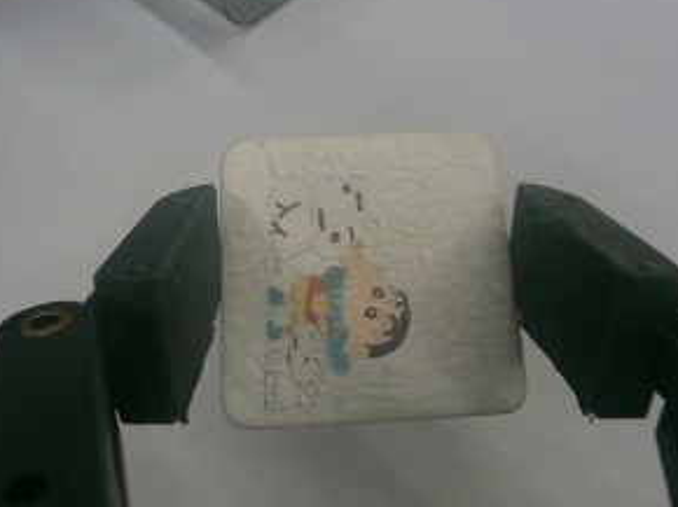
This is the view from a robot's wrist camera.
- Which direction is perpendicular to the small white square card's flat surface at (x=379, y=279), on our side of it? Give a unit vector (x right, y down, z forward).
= x=0.03, y=-0.19, z=-0.98
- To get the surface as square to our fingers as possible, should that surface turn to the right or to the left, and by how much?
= 0 degrees
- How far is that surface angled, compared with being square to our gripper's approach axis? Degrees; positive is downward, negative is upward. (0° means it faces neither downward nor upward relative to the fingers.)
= -32
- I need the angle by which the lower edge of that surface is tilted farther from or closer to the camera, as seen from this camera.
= 8 degrees closer
